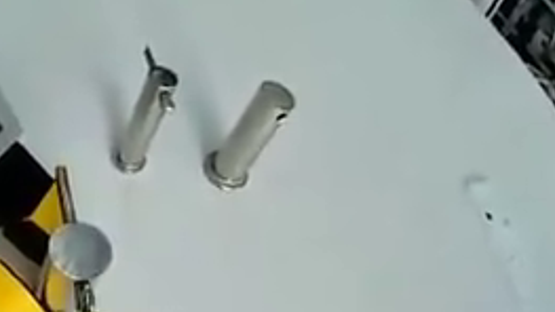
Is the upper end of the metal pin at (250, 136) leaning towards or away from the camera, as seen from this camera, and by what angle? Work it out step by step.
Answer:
Ends: upper (283, 86); lower (215, 185)
Axis, lower to upper (right, down, forward): (0.50, -0.60, -0.63)
Result: Towards by 40 degrees.
